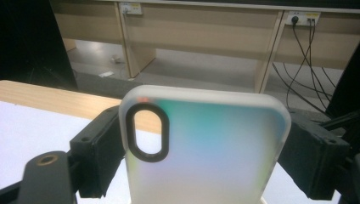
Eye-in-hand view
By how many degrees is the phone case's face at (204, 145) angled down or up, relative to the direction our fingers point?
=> 9° down
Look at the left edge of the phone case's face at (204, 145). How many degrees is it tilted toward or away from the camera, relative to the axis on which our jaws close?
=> 3° away from the camera
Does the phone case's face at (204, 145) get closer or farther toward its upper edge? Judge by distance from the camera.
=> closer
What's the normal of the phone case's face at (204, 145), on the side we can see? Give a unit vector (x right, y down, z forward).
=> x=-0.05, y=0.45, z=-0.89
